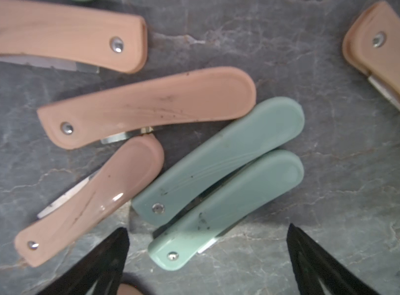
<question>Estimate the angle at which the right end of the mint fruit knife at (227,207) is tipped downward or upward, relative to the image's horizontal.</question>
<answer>Up by 37 degrees</answer>
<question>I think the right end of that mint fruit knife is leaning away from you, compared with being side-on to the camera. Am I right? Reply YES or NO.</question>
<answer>NO</answer>
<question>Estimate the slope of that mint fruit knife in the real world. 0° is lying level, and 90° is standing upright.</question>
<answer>0 degrees</answer>
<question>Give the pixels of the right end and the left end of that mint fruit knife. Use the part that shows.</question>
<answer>(297,156) and (152,263)</answer>
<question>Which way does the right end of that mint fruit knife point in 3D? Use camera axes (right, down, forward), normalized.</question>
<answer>(0.79, -0.60, -0.15)</answer>
